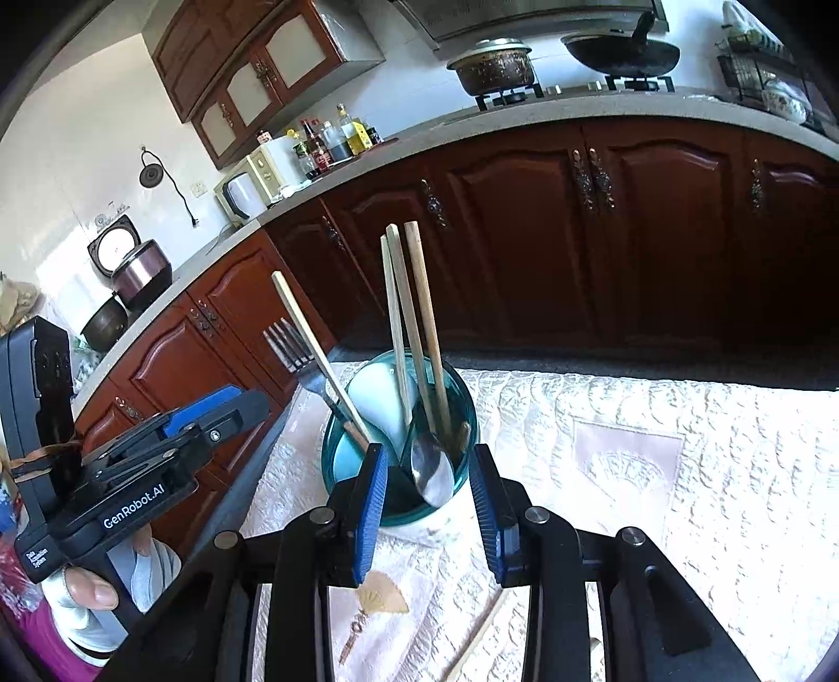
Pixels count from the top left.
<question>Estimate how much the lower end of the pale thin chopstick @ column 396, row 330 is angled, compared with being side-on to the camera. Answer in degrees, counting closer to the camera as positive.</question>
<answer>-18</answer>
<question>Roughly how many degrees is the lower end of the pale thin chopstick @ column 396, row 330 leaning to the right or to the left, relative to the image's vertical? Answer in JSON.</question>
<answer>{"direction": "right", "degrees": 7}</answer>
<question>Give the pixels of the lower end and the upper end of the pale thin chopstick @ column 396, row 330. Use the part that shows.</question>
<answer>column 408, row 425 and column 385, row 235</answer>
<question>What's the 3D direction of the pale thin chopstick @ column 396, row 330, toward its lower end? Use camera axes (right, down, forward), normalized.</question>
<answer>[0.09, 0.94, 0.32]</answer>
